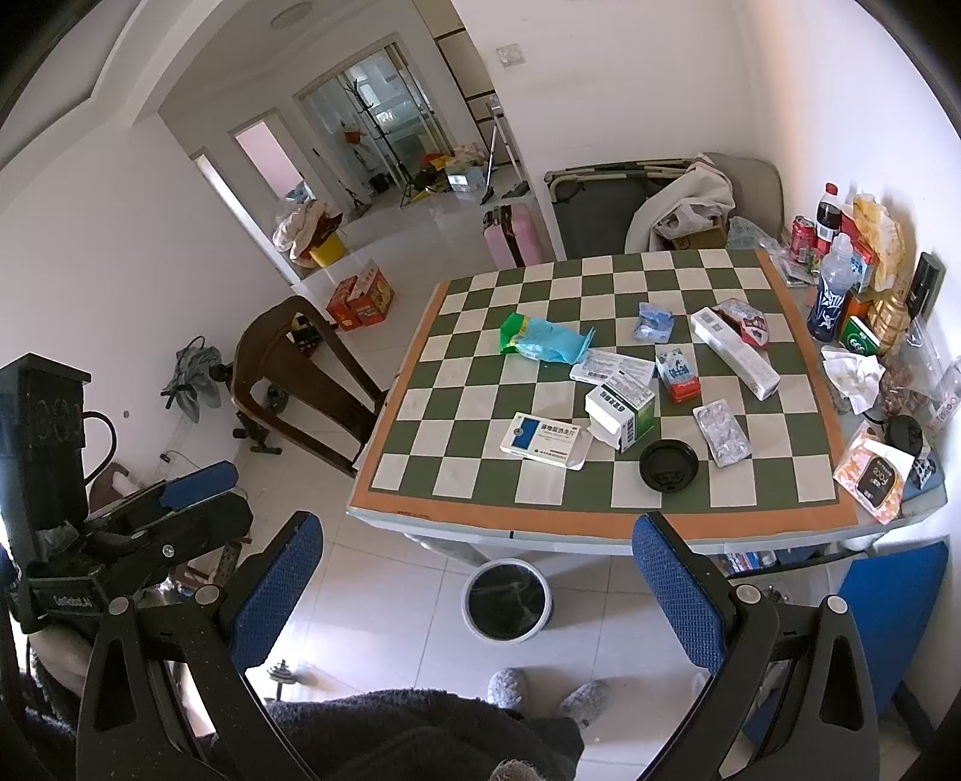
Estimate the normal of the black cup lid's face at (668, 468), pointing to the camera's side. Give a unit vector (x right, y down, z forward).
(-0.37, -0.57, -0.73)
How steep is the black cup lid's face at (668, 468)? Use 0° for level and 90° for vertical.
3°
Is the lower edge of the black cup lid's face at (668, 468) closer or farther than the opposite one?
Closer
